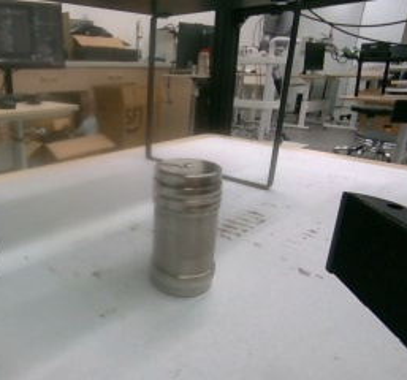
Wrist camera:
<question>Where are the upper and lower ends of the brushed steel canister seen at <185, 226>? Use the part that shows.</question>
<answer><190, 158> and <178, 295></answer>
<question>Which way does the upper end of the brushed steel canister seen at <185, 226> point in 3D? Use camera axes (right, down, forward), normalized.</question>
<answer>(0.09, -0.94, -0.34)</answer>
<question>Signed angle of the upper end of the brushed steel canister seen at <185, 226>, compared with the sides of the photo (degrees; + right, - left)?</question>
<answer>5</answer>
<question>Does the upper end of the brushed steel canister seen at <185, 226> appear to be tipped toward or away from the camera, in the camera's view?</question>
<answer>toward</answer>
